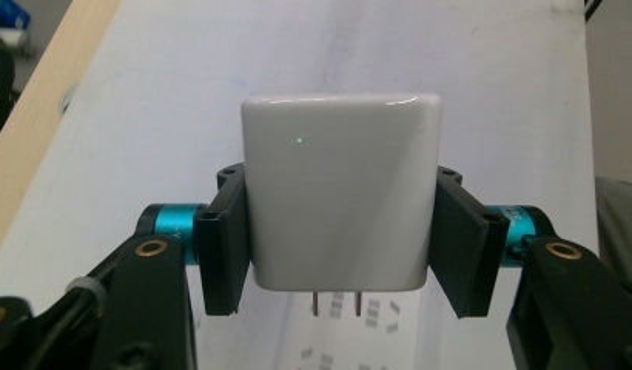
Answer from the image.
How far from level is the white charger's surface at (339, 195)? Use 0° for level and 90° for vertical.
35°

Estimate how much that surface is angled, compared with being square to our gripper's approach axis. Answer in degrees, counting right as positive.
-2

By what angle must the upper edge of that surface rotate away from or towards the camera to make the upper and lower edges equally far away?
turn it away from the camera by 18°

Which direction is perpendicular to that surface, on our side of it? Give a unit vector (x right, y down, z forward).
x=-0.01, y=0.27, z=-0.96

